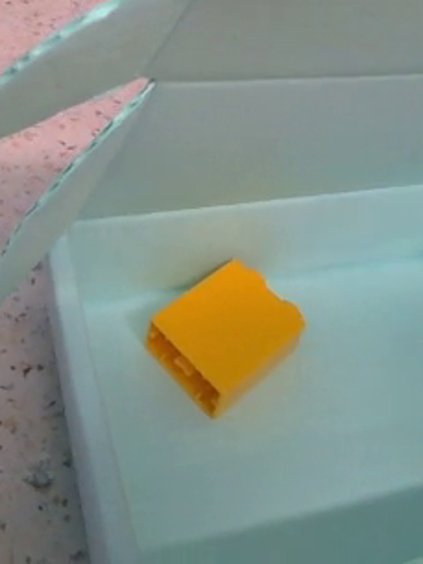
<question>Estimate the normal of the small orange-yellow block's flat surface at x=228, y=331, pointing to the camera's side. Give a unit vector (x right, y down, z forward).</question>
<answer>x=0.19, y=-0.54, z=-0.82</answer>
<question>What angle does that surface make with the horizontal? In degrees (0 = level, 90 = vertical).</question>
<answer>3°</answer>
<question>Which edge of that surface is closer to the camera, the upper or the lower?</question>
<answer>the lower edge</answer>
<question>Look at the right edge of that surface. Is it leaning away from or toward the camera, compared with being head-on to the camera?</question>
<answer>away from the camera</answer>
